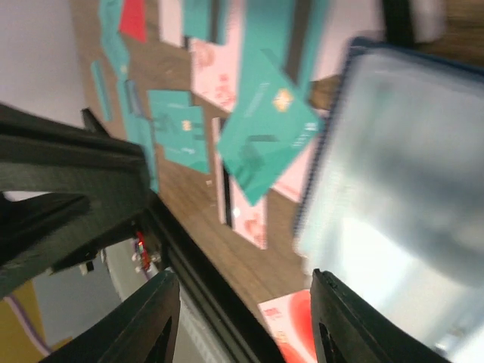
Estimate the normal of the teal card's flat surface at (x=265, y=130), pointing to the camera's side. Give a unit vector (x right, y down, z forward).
[-0.79, 0.27, -0.55]
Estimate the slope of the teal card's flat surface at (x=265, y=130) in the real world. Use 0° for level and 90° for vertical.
1 deg
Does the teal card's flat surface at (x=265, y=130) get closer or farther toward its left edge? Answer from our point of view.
Farther
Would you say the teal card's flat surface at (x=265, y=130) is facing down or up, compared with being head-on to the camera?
Down
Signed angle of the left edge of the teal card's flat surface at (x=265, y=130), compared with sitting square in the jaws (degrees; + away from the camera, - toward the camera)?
52
